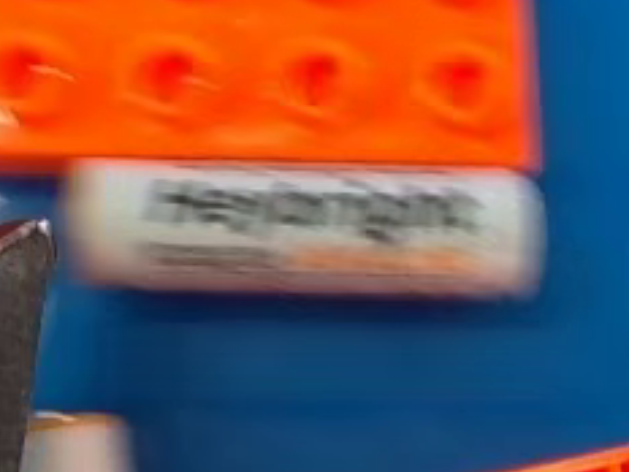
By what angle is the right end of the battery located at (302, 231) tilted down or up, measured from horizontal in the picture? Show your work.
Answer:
Ends: right (543, 243); left (65, 219)
Result: Down by 3 deg
